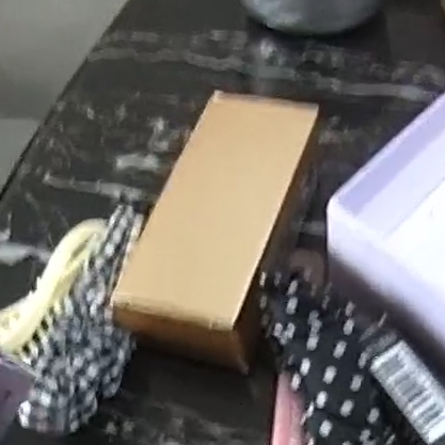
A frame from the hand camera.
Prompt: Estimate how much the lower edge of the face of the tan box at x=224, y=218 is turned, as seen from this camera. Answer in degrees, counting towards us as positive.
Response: 37

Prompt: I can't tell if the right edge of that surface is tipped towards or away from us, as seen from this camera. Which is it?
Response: towards

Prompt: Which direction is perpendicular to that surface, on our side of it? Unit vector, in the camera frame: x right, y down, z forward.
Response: x=-0.17, y=-0.58, z=-0.80

